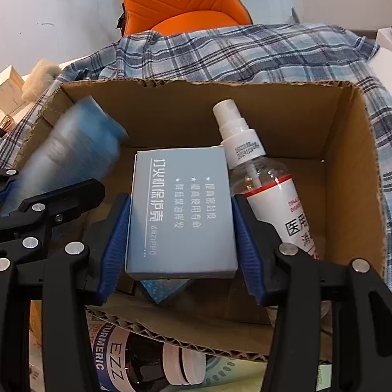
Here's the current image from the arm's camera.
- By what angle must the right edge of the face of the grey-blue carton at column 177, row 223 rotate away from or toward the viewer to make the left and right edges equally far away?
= turn it away from the viewer by 7 degrees
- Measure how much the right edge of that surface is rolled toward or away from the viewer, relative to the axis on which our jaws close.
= toward by 6 degrees
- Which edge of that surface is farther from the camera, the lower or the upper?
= upper
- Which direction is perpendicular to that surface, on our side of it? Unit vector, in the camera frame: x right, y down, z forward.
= (-0.05, -0.42, -0.91)
